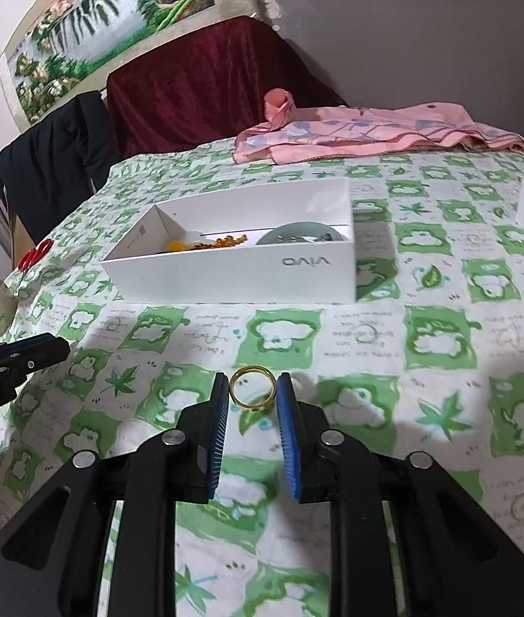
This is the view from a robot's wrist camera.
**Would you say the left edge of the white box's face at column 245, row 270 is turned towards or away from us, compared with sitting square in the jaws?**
away from us

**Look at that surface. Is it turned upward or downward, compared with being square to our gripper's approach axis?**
downward

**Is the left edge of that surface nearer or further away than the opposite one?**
further away

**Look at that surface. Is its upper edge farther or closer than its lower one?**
closer

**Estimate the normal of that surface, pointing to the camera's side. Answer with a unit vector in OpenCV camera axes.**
[-0.23, 0.71, -0.67]

